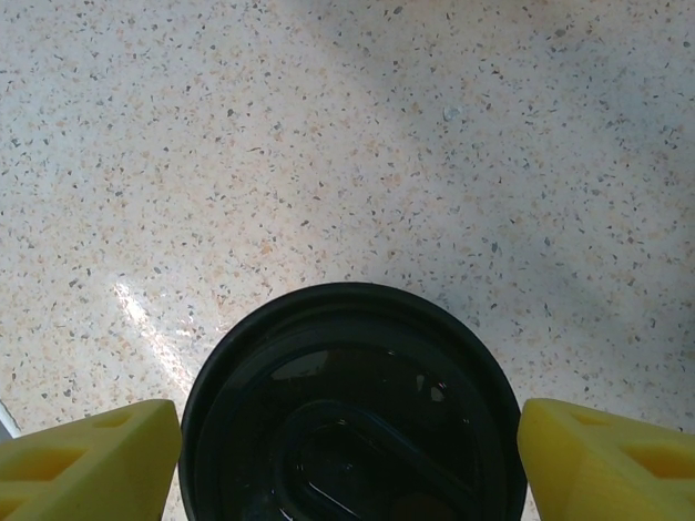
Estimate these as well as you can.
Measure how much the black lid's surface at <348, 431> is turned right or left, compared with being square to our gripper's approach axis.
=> 2 deg left.
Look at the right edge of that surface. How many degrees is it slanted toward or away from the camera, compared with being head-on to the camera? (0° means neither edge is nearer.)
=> 2 deg toward the camera.
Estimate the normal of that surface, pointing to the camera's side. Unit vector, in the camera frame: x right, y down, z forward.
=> (-0.03, 0.02, -1.00)
